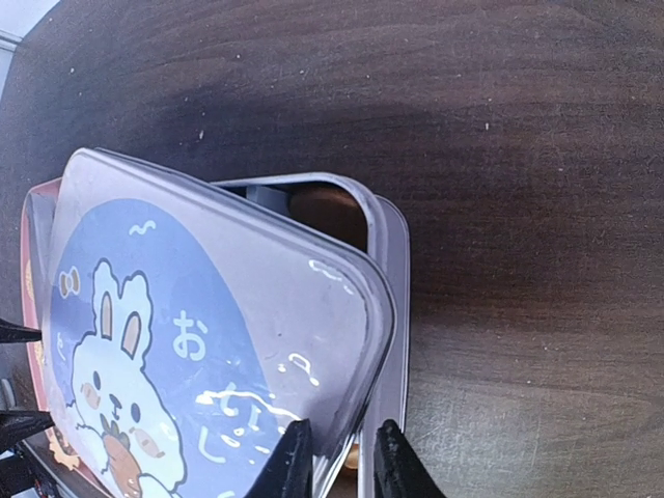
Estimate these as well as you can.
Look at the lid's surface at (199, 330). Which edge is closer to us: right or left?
The right edge

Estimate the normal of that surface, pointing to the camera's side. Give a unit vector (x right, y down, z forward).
(-0.37, -0.03, -0.93)

